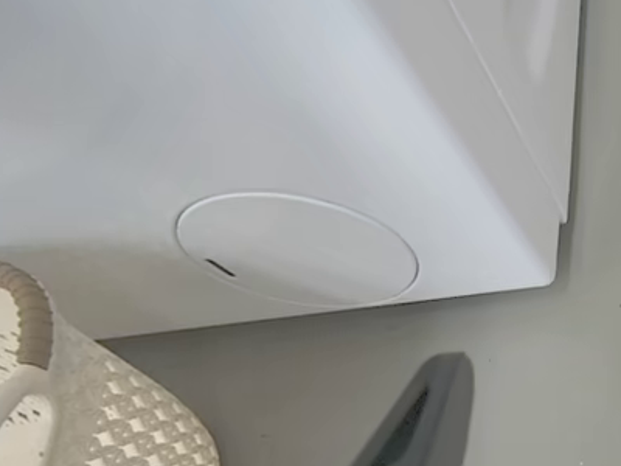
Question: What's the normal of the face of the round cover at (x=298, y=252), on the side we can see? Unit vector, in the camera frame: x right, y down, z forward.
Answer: x=-0.20, y=0.85, z=-0.48

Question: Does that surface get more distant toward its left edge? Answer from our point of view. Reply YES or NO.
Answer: YES

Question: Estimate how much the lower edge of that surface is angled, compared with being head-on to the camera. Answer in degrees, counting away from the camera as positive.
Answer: 62

